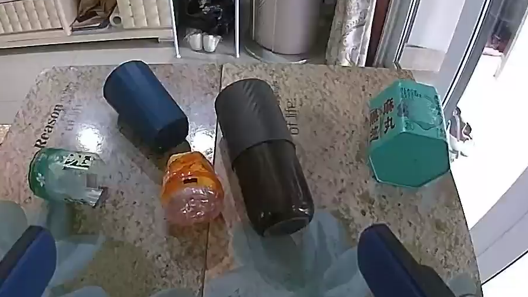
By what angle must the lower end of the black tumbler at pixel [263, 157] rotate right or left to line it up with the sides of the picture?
Turn it 16° left.
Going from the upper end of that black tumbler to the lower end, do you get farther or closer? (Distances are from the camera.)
Closer.
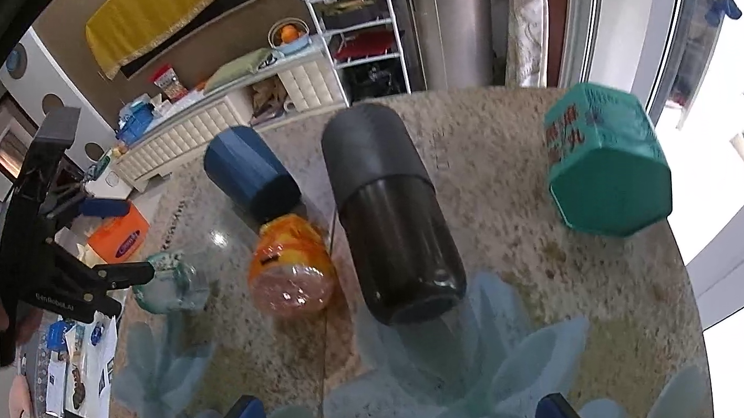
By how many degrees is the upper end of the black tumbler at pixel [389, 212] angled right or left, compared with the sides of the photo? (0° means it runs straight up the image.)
17° left.
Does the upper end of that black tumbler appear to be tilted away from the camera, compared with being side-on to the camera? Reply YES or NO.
YES
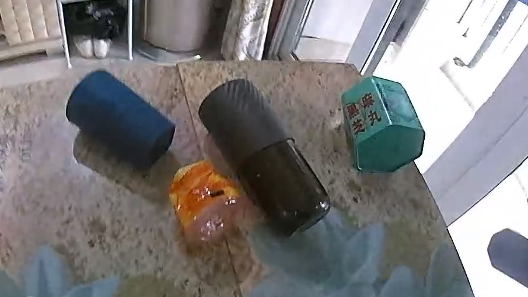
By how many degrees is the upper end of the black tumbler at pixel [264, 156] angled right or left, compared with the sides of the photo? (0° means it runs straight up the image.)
31° left.
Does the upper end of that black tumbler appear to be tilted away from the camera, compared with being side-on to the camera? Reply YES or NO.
YES
